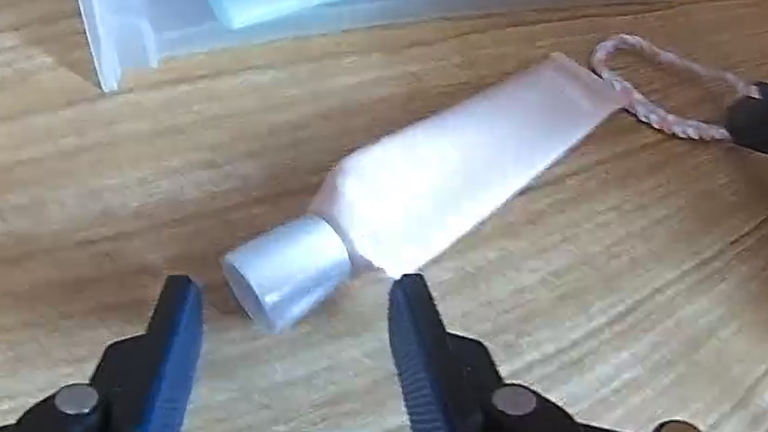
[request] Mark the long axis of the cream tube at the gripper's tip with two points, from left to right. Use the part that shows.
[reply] 236,300 and 604,68
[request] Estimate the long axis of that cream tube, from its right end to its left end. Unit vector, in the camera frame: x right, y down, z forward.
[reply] (-0.73, 0.45, -0.52)
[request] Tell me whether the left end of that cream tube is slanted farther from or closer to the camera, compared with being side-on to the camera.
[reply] closer
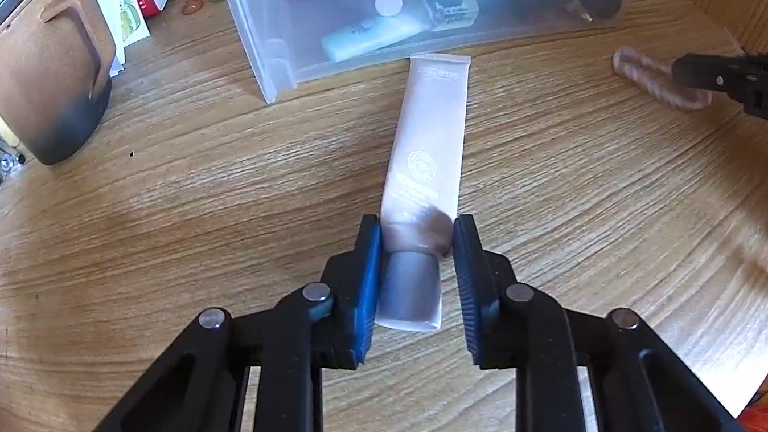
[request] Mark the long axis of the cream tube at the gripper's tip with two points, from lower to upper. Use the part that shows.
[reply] 402,330 and 441,53
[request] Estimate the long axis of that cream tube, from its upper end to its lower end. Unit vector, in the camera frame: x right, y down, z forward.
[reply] (-0.18, 0.89, -0.42)
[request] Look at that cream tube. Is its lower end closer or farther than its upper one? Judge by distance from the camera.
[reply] closer
